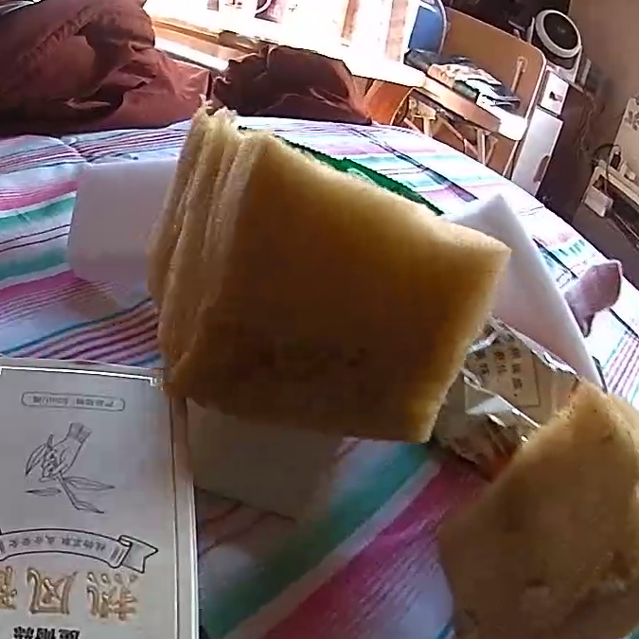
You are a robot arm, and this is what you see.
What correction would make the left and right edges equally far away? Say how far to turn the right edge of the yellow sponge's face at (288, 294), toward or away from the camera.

turn it 7° away from the camera

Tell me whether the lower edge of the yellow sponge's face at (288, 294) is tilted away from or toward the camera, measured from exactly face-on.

away from the camera

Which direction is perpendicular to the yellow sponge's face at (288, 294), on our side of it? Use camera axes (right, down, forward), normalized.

x=-0.07, y=0.40, z=-0.91

